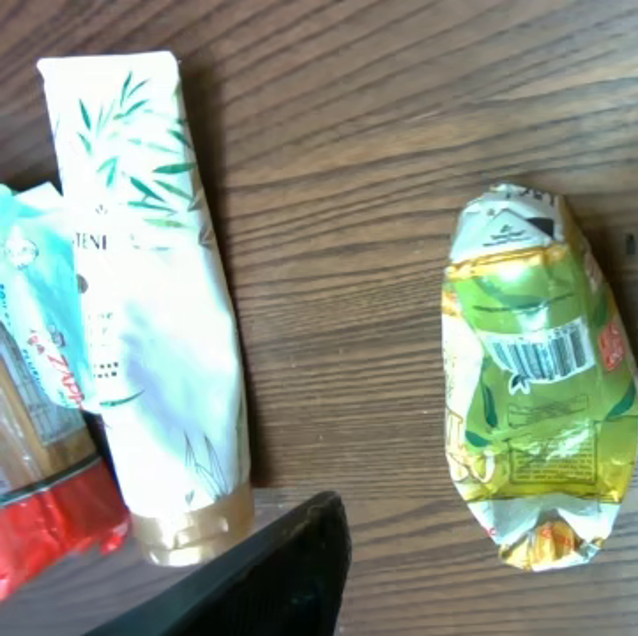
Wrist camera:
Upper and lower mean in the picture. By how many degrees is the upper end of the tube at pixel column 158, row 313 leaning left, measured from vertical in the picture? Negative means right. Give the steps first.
Ends: upper column 106, row 46; lower column 206, row 559
Result: 11

